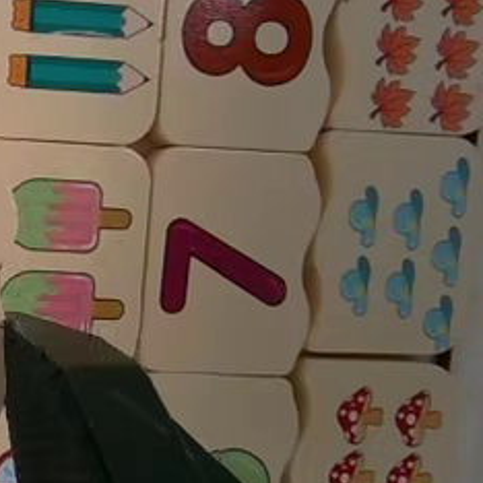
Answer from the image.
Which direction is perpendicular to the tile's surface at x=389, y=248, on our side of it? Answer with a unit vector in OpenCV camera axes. (0.55, 0.09, -0.83)
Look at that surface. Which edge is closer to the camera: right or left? The left edge.
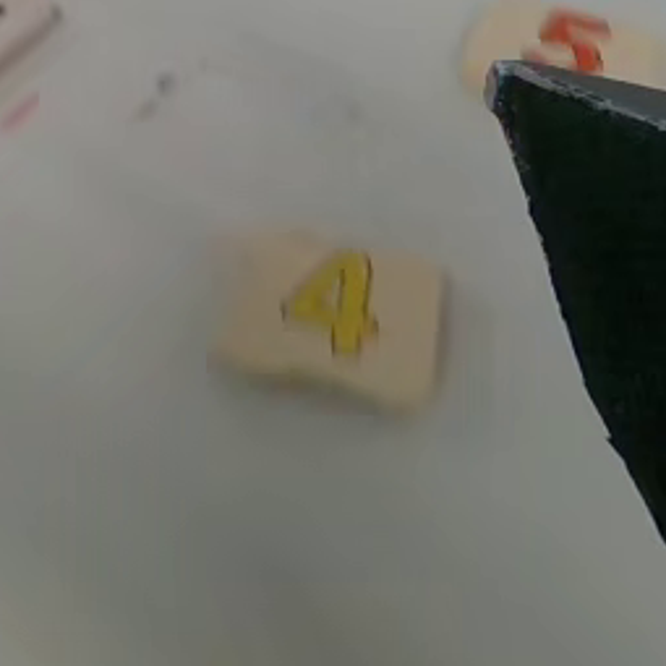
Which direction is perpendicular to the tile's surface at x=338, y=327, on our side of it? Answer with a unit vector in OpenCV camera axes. (0.08, -0.49, -0.87)
